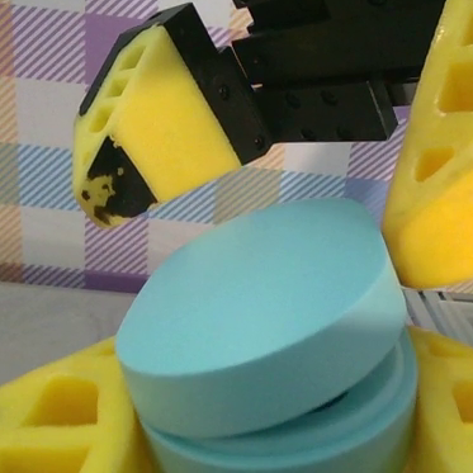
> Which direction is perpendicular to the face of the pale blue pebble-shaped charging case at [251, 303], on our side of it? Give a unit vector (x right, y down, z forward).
x=-0.30, y=-0.91, z=-0.27
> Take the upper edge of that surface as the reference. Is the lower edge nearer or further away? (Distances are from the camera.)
nearer
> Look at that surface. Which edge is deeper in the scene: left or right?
left
